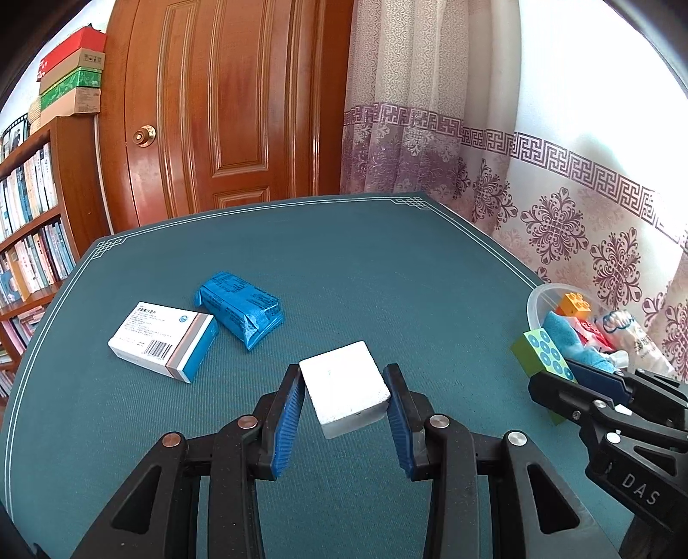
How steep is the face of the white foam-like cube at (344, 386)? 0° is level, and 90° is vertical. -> 10 degrees
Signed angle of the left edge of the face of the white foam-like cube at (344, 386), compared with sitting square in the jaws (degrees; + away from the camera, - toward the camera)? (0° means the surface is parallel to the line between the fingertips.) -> 0
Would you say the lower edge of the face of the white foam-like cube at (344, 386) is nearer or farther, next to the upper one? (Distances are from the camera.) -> nearer
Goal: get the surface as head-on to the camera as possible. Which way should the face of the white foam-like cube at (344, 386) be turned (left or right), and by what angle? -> turn it 1 degree left
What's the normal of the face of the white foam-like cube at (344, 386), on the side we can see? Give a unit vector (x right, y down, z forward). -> (0.01, -0.70, -0.72)
